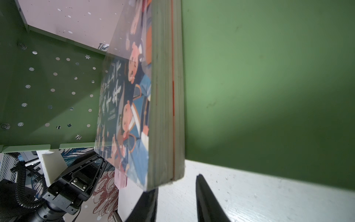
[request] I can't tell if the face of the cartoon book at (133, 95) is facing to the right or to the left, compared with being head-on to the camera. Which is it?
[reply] To the left.
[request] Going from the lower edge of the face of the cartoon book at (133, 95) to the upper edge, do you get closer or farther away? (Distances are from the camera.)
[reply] Farther away.
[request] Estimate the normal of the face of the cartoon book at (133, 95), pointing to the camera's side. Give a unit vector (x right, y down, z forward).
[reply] (-0.78, -0.09, -0.62)
